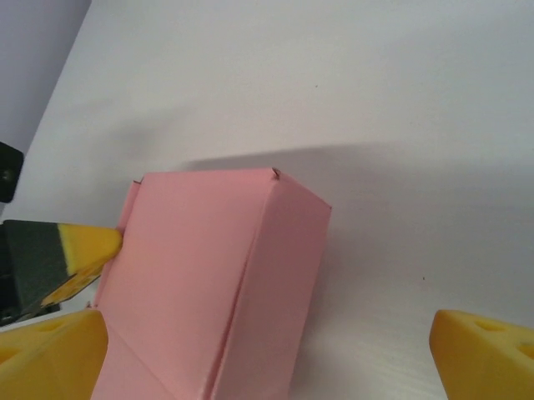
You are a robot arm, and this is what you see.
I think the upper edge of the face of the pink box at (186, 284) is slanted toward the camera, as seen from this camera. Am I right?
no
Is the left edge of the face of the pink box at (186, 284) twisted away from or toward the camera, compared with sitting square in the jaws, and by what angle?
43° away from the camera
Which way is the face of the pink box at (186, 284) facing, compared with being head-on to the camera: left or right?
left
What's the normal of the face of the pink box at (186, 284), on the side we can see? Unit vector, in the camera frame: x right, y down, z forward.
[-0.70, -0.30, -0.65]
